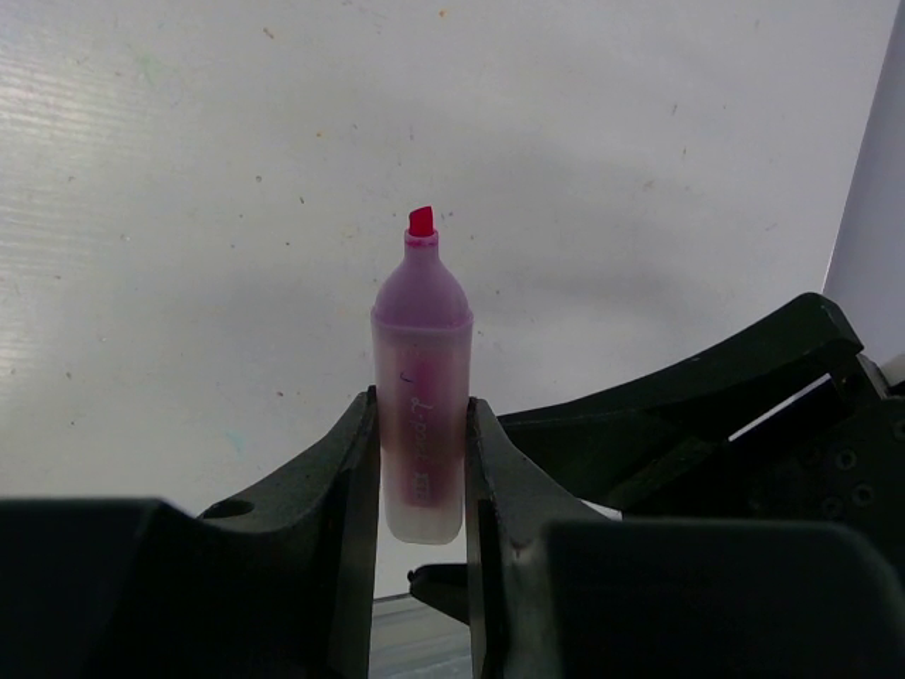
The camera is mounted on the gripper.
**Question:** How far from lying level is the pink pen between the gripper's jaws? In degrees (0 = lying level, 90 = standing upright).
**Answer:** 15 degrees.

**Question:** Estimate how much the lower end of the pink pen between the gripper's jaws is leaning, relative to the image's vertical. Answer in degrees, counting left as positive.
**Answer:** 1

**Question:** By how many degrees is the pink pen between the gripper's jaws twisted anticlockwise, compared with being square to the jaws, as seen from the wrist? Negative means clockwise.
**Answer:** -2

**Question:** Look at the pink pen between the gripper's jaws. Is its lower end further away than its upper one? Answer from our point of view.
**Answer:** Yep.

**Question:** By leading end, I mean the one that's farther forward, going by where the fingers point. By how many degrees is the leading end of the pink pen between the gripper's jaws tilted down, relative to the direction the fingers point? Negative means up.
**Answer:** -70

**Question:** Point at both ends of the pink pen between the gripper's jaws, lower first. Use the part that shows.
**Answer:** x=421, y=544 and x=425, y=208

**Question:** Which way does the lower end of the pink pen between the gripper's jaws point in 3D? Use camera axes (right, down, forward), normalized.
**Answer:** (-0.04, 0.86, 0.50)

